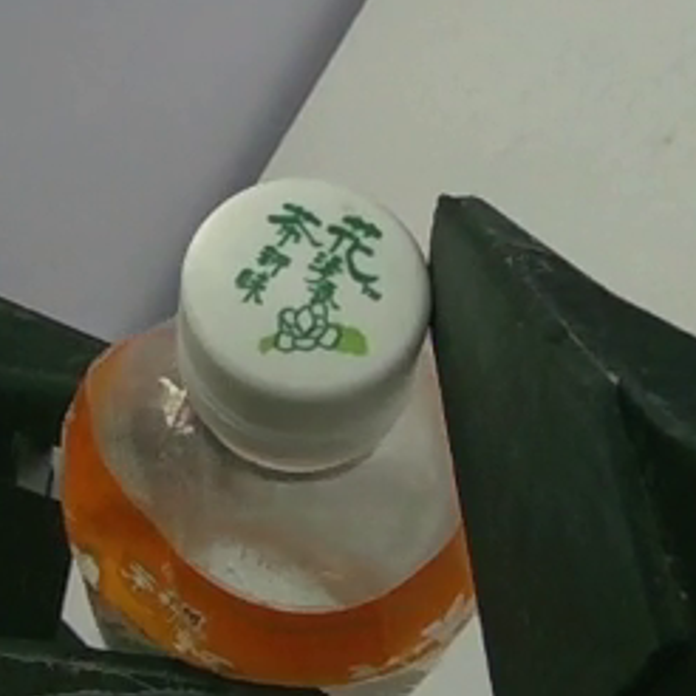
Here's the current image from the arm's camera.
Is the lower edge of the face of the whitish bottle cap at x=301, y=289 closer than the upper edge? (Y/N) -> Y
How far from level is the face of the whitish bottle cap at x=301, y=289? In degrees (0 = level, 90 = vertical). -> 39 degrees
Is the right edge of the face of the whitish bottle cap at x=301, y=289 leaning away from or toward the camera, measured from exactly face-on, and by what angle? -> away by 4 degrees
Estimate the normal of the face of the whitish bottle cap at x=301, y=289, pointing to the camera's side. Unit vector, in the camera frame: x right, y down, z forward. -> [0.10, -0.38, -0.92]
